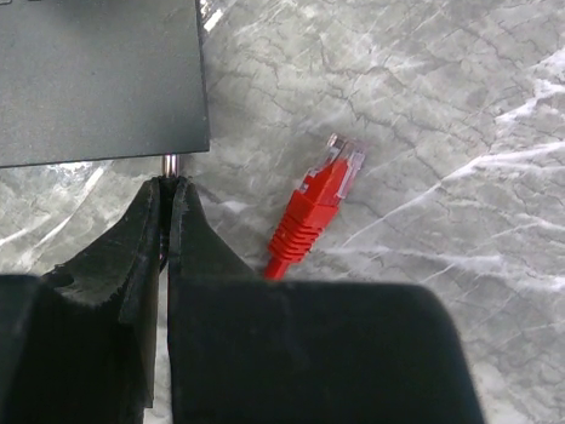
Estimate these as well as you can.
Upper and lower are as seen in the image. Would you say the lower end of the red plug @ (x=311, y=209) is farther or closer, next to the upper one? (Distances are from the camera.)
Farther
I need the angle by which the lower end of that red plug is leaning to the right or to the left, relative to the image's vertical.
33° left
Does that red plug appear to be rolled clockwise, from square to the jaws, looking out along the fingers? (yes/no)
Yes
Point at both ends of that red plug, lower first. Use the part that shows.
(x=266, y=278) and (x=356, y=140)
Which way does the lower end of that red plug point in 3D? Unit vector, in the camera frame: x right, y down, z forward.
(-0.52, 0.81, 0.27)
